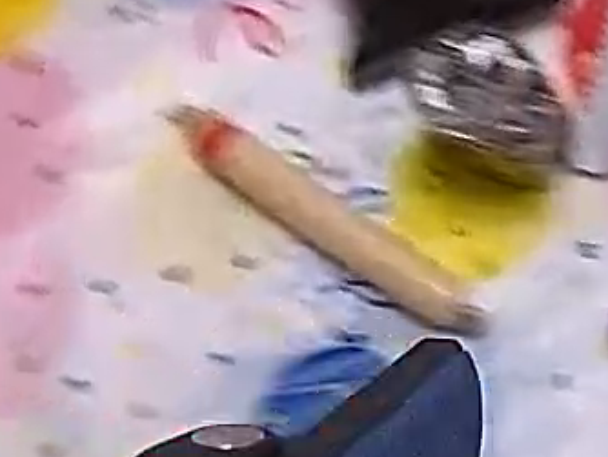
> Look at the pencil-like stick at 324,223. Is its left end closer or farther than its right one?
farther
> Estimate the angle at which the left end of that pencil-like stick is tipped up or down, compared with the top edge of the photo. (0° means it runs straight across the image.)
36 degrees up
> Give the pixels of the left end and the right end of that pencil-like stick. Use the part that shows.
172,110 and 480,332
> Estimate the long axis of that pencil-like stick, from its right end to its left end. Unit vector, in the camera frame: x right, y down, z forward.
x=-0.76, y=-0.53, z=0.38
